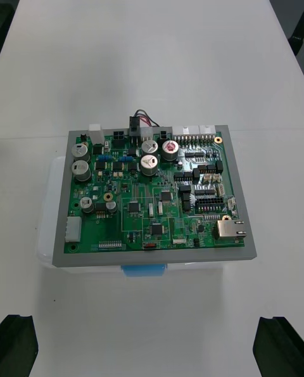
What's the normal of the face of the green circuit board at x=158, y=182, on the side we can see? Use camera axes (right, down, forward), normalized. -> [-0.01, -0.47, -0.88]
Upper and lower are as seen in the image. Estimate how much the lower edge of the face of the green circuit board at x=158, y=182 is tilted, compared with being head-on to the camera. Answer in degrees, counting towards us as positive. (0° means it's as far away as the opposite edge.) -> 29
